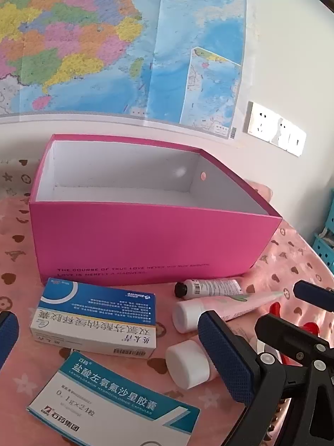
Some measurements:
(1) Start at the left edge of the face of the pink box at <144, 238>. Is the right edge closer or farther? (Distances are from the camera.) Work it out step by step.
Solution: Normal (right, down, forward): x=0.32, y=0.57, z=-0.75
Result: Farther
